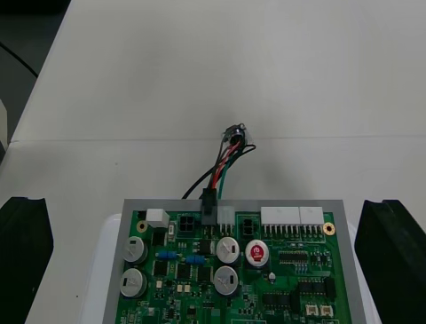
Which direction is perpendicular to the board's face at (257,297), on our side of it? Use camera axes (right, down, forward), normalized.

x=-0.12, y=-0.30, z=-0.95

